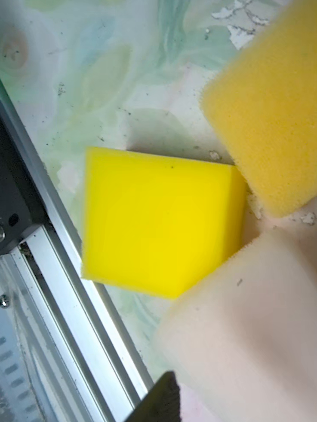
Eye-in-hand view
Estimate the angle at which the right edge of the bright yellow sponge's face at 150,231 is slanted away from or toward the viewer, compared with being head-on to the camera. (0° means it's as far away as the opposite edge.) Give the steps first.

Normal (right, down, forward): x=-0.55, y=0.09, z=-0.83
Result: toward the viewer by 35°

